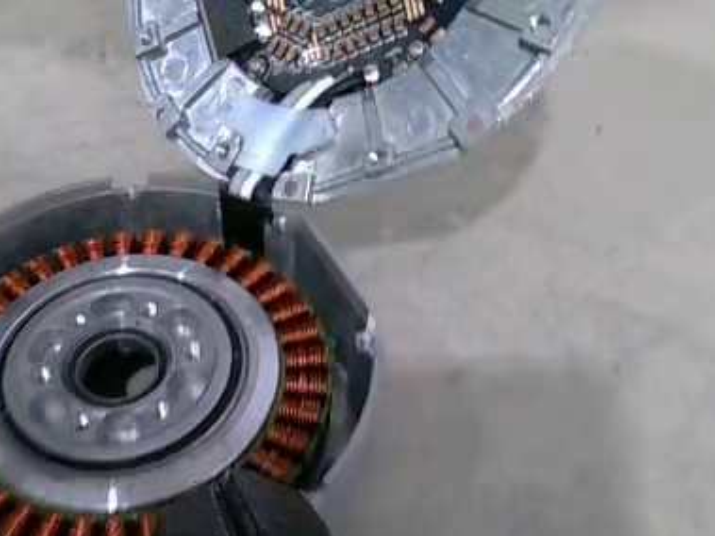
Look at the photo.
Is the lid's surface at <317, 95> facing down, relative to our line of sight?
no

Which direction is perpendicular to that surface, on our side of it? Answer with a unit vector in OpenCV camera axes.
x=0.01, y=-0.17, z=-0.99

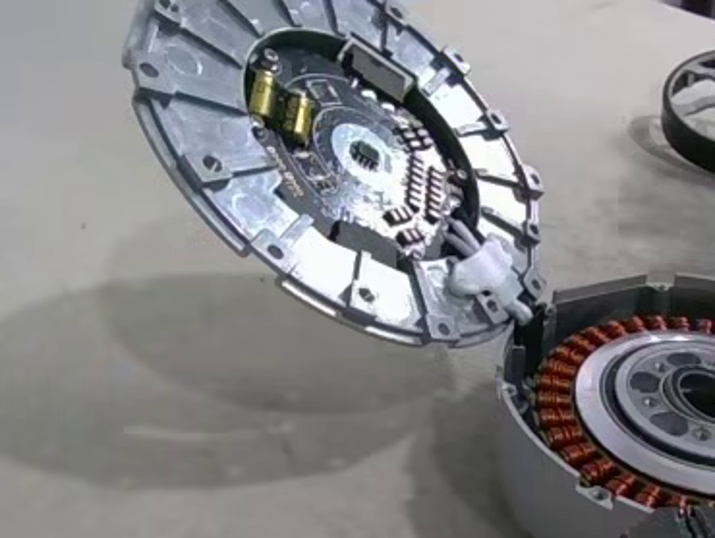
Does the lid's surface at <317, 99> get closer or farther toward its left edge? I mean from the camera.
closer

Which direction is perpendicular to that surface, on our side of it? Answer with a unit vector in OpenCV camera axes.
x=0.53, y=-0.57, z=-0.63

